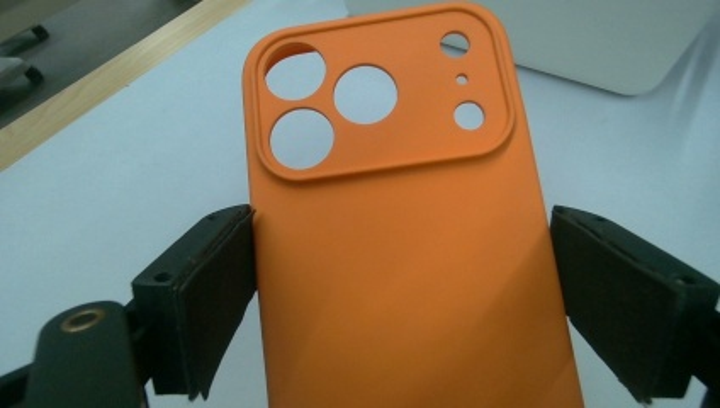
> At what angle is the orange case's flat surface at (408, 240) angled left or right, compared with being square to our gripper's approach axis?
Left by 4 deg.
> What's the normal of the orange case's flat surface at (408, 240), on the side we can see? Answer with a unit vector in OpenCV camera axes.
(-0.06, -0.09, -0.99)
